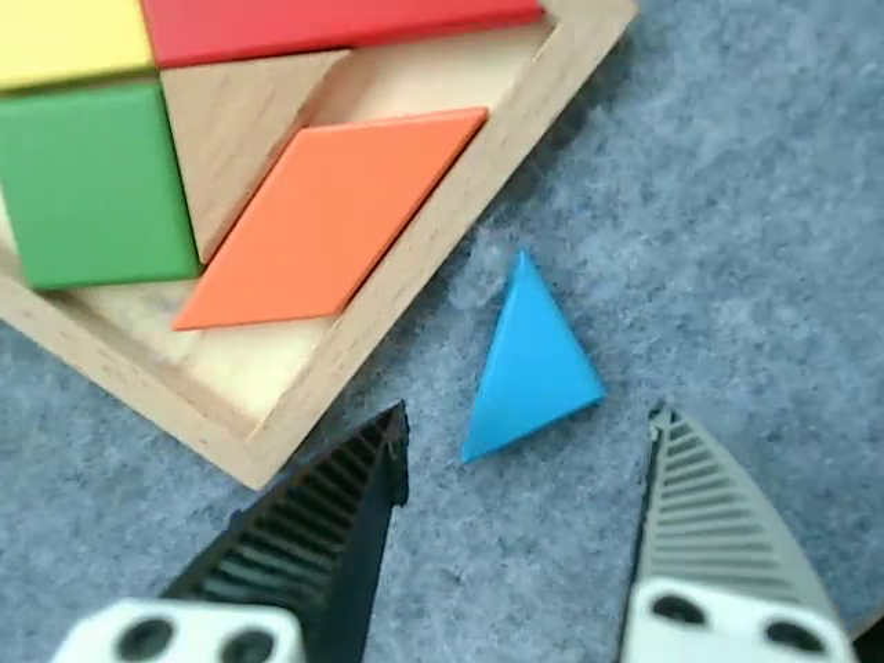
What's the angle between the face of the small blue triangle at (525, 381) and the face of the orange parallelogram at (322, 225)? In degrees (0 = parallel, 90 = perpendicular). 7 deg
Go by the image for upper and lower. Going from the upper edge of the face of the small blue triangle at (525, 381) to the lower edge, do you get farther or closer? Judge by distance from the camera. farther
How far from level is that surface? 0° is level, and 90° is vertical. 5 deg
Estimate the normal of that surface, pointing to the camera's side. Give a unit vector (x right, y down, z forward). (-0.13, 0.23, -0.97)
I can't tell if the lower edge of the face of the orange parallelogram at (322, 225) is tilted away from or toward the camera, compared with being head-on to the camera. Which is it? away from the camera
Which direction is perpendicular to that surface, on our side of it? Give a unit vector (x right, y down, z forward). (-0.05, 0.30, -0.95)
